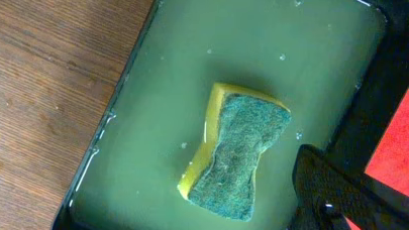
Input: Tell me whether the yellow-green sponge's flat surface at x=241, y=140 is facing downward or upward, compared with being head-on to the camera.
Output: Downward.
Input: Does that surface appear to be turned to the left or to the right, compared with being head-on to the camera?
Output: To the right.
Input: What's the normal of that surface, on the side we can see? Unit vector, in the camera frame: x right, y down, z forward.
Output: [0.24, 0.25, -0.94]
